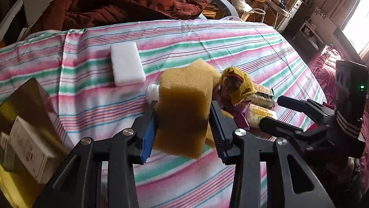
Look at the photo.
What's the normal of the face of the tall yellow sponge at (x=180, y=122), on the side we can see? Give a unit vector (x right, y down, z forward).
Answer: (-0.20, 0.49, -0.85)
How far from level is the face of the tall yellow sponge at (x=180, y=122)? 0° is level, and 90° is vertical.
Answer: 62°
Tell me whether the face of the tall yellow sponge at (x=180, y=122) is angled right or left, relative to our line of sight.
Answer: Left
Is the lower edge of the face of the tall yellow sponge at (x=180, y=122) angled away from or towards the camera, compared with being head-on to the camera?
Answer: Away
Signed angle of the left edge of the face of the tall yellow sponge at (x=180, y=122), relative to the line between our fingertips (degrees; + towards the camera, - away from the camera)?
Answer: -13
